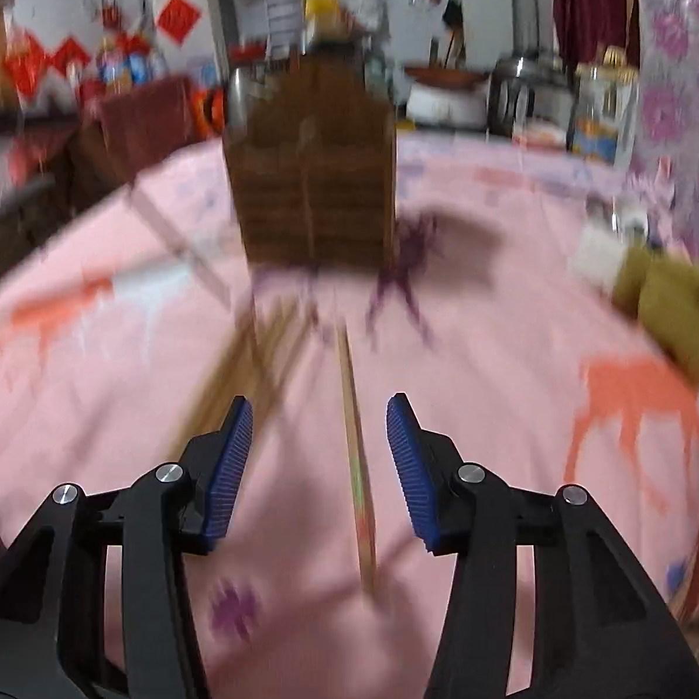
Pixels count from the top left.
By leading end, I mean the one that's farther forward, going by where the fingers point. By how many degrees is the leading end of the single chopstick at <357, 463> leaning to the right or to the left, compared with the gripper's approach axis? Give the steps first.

Ends: upper <340, 325>; lower <372, 597>
Axis, lower to upper (right, down, forward): (-0.11, -0.72, 0.69)
Fingers: (-0.08, -0.35, 0.93)
Result: 3 degrees left.

